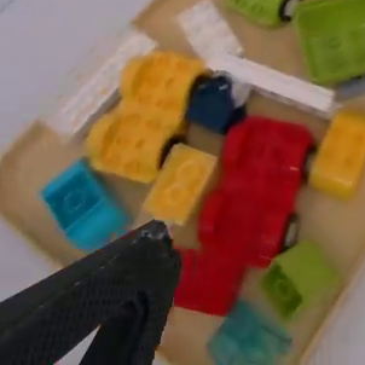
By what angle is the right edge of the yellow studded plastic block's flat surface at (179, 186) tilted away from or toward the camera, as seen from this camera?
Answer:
27 degrees toward
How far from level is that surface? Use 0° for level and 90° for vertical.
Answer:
1 degree
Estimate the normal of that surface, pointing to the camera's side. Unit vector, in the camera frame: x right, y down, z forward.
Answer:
x=-0.43, y=-0.22, z=-0.88
